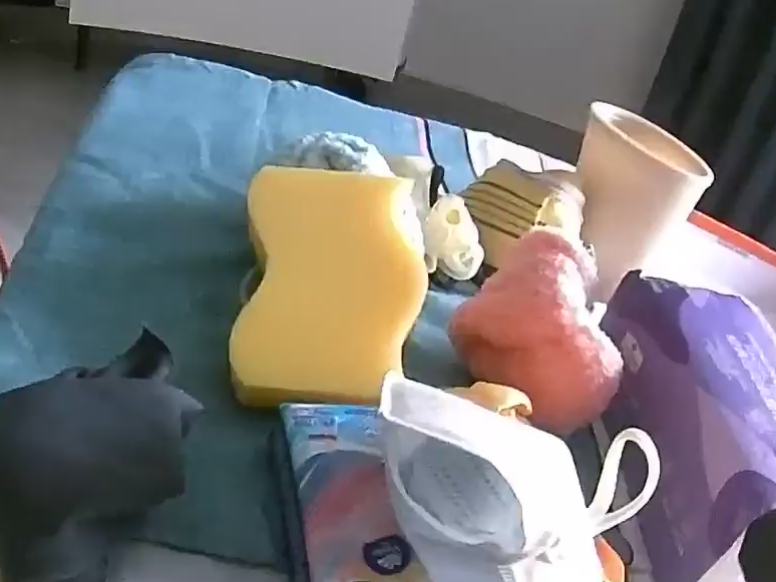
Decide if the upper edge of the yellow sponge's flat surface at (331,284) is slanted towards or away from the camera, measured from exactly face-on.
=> away
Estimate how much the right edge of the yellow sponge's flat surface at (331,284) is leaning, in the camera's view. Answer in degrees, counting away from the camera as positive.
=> 6
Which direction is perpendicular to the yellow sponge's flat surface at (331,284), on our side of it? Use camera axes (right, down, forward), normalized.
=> (0.16, -0.52, -0.84)
